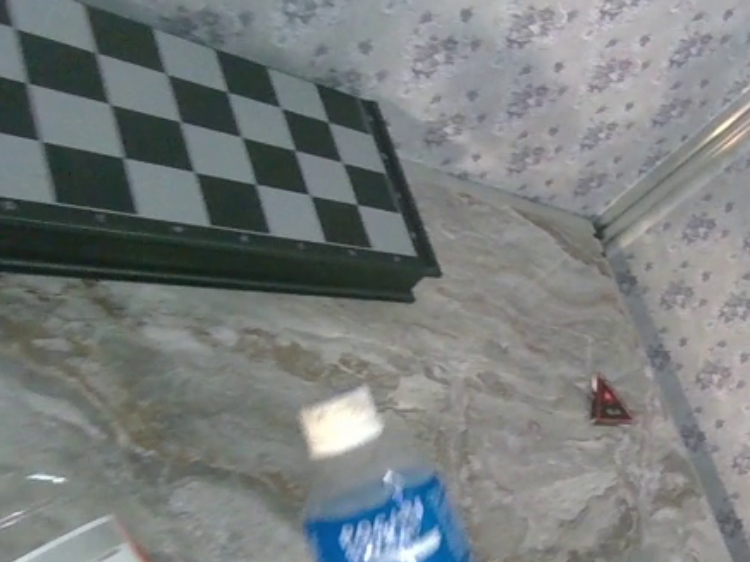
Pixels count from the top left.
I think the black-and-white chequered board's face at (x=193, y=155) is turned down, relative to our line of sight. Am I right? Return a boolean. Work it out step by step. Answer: Normal (right, down, forward): (0.51, -0.55, -0.66)
Result: false
